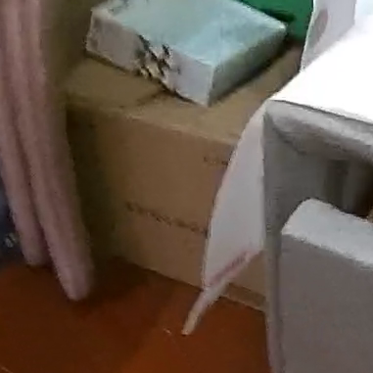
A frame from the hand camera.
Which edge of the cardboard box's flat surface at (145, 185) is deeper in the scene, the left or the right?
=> left
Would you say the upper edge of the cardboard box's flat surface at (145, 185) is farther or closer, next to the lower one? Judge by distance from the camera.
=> closer
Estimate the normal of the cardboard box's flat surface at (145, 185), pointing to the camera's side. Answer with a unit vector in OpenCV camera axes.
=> (-0.52, 0.62, -0.59)
